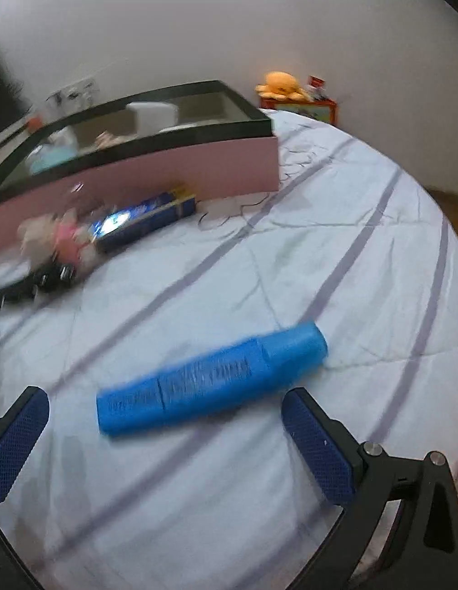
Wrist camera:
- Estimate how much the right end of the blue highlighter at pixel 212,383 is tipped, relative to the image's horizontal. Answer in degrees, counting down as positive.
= -19
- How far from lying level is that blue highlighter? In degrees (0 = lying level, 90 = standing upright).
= 2°.
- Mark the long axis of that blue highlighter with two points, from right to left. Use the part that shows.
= 325,338 and 95,418
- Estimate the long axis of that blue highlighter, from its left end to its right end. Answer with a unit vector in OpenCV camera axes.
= x=0.93, y=-0.33, z=0.15
